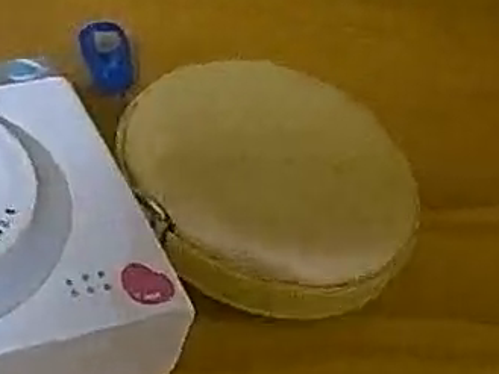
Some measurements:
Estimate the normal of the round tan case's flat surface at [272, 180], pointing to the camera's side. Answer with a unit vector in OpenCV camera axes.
(0.24, -0.65, -0.72)

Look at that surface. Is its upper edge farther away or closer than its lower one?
Farther away

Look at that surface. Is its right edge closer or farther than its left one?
Farther

